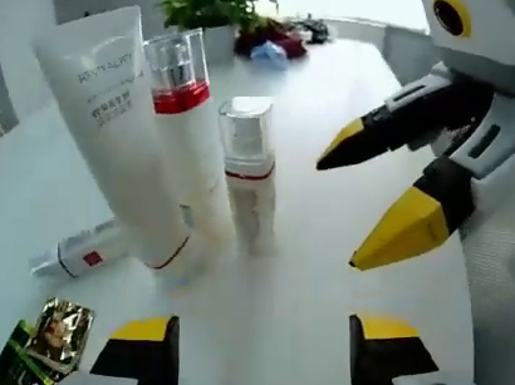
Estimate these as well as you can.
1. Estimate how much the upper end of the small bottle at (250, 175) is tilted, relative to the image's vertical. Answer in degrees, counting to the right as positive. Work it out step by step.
Ends: upper (241, 96); lower (258, 253)
Result: -6
